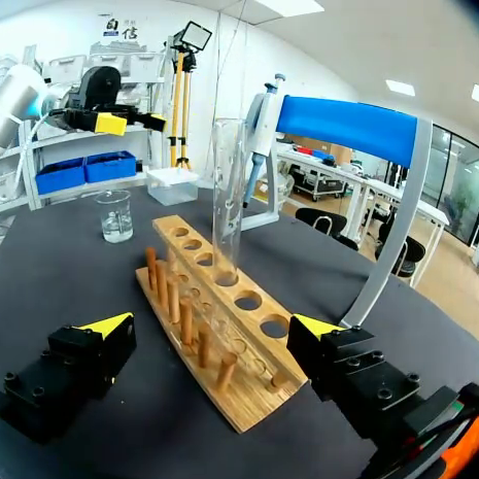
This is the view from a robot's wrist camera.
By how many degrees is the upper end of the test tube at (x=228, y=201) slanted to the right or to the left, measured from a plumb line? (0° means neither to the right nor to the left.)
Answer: 2 degrees left
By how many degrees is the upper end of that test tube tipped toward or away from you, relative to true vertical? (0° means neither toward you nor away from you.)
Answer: 0 degrees
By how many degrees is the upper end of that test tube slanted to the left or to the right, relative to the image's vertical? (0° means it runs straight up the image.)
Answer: 3 degrees right
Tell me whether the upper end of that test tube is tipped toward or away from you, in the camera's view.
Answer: Toward
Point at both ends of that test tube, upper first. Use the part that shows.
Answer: (x=232, y=118) and (x=223, y=285)
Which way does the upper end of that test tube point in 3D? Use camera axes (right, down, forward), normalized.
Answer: [0.08, -0.86, -0.51]
